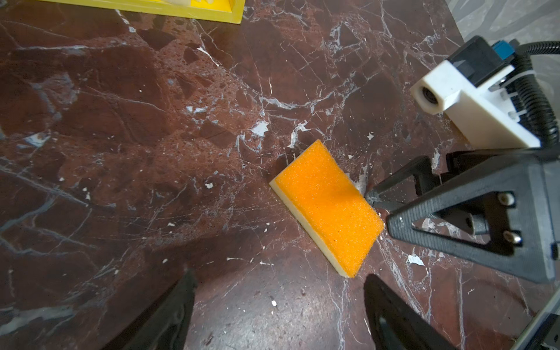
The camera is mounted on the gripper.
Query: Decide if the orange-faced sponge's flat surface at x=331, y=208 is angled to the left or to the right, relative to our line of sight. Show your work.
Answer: Normal (right, down, forward): x=0.35, y=-0.24, z=-0.91
Result: right
